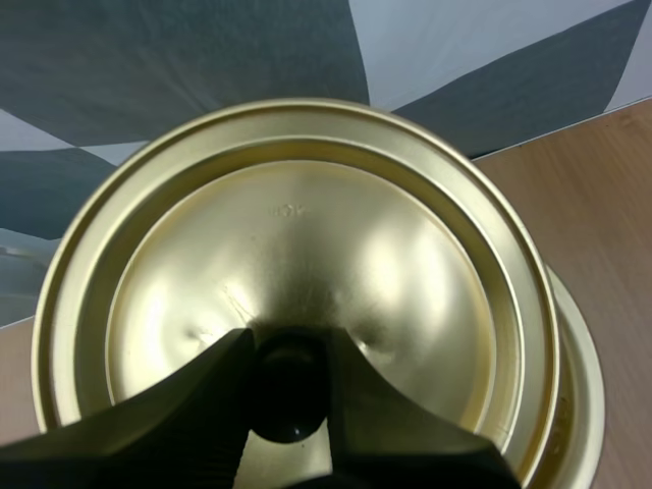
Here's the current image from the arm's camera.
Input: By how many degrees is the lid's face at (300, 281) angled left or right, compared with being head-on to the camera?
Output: 6 degrees left.
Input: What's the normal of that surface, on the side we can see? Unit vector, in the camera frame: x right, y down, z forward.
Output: [-0.04, -0.07, -1.00]
